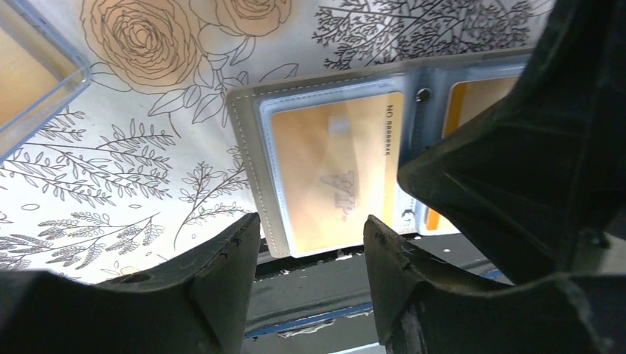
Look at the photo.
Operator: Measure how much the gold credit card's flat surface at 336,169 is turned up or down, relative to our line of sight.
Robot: down by 37 deg
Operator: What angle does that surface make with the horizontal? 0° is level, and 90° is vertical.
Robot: 3 deg
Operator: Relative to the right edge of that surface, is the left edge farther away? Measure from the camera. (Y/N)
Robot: N
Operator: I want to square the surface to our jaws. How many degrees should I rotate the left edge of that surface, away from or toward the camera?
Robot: turn it away from the camera by 9 deg
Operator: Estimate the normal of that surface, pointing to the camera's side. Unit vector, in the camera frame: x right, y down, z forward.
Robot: [0.14, 0.61, -0.78]
